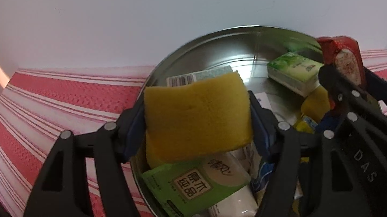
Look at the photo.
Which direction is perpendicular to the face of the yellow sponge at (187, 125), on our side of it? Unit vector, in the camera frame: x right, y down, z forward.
[-0.17, -0.03, -0.99]

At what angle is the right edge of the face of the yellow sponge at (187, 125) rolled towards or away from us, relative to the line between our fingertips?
Towards us by 8°.

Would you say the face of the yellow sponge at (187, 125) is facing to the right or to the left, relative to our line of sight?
To the left.

